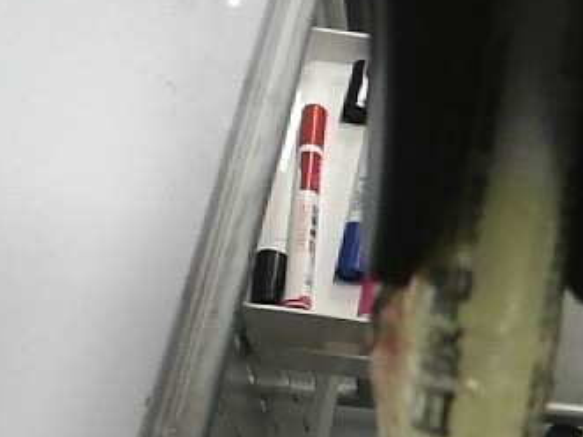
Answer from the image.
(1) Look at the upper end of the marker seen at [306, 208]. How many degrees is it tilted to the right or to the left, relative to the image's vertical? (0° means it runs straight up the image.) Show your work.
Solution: Ends: upper [315, 104]; lower [297, 307]
Result: To the right by 5 deg
